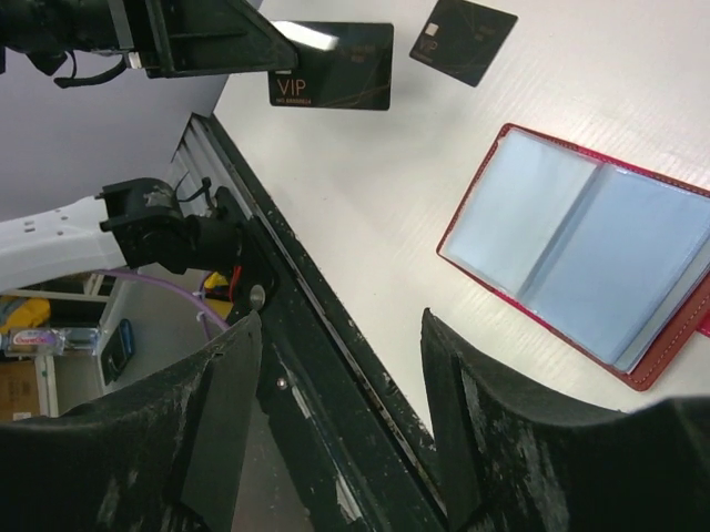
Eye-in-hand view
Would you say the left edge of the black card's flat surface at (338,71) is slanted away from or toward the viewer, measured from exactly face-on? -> Away.
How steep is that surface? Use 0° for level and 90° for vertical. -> 44°.
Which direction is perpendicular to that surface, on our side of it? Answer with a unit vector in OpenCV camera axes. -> [-0.23, 0.41, -0.88]
